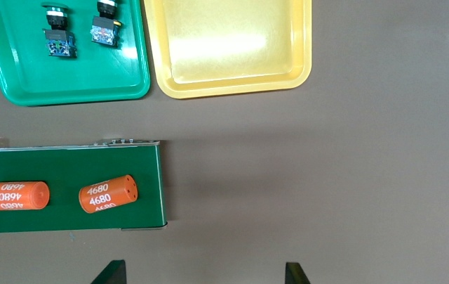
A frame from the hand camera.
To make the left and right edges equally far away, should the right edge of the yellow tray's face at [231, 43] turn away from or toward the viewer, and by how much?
Turn it 3 degrees toward the viewer.
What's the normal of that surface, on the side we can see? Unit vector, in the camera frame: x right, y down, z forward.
[0.02, 0.20, -0.98]
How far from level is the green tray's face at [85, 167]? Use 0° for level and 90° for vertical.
1 degree.
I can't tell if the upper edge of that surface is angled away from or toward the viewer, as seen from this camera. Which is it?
Toward.
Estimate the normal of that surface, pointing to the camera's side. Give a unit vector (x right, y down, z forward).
[0.04, 0.18, -0.98]
